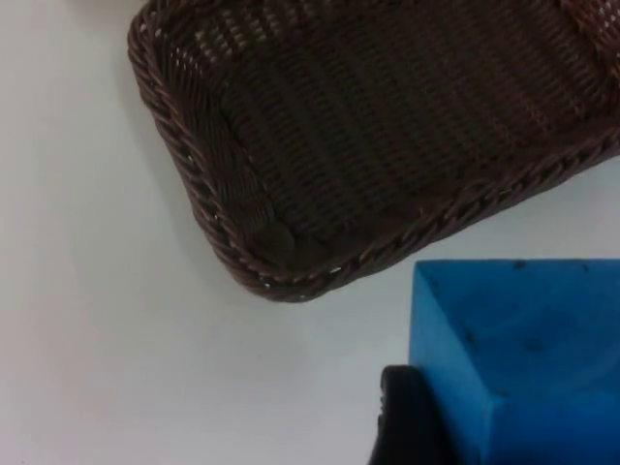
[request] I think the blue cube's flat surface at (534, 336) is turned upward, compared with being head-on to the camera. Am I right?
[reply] yes
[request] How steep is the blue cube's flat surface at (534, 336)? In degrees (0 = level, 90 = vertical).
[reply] 53 deg
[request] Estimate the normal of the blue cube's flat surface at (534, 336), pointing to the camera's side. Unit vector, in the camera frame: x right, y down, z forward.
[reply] (-0.08, -0.93, -0.36)
